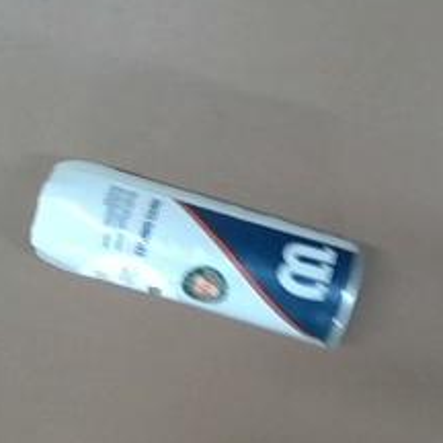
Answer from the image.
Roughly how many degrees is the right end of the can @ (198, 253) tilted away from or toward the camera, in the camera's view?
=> 1 degree away from the camera
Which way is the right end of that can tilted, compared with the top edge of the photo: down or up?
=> Down
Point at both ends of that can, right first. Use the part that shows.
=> (353, 309) and (39, 195)
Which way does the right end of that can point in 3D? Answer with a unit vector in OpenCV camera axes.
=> x=0.94, y=0.34, z=0.03
